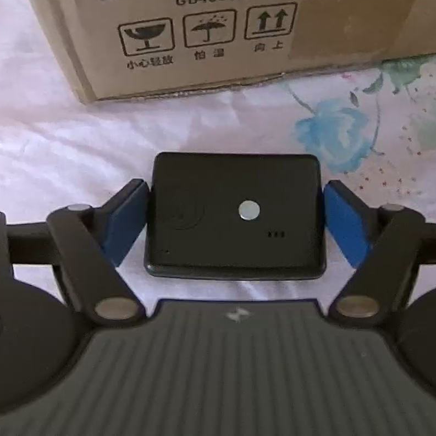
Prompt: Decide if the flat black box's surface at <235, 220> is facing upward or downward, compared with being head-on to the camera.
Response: Up.

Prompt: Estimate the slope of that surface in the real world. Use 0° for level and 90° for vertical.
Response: 4°.

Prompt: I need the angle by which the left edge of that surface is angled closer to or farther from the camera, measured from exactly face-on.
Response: 0°.

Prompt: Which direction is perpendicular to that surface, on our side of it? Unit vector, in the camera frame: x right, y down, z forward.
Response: x=-0.03, y=-0.23, z=-0.97

